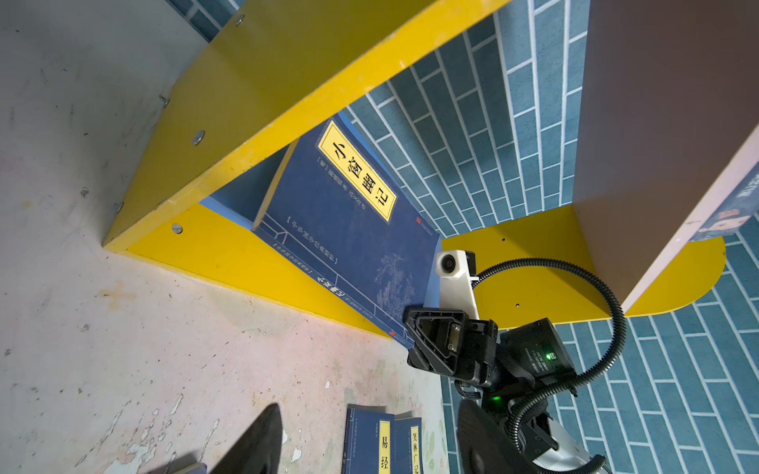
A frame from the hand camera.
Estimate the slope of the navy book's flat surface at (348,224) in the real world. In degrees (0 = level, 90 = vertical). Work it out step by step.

Normal (right, down, forward): (0.72, -0.19, -0.67)
Up: (0.86, -0.26, -0.45)
Result: 15 degrees

